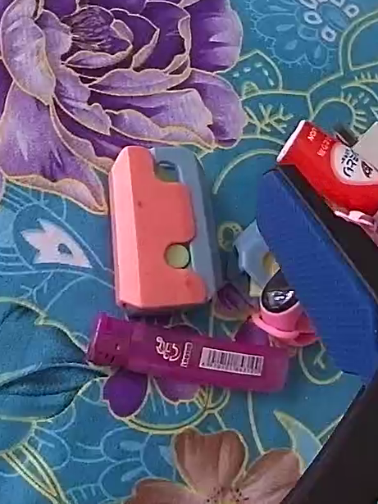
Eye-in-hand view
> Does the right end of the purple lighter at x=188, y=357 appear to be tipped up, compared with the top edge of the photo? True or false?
false
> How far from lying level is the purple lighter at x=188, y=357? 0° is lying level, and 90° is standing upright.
1°
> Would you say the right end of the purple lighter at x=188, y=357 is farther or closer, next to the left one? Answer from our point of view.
farther
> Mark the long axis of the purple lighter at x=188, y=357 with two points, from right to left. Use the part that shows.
x=287, y=372 and x=91, y=333
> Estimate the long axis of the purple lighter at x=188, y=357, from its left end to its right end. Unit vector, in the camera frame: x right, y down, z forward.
[0.93, 0.27, 0.24]
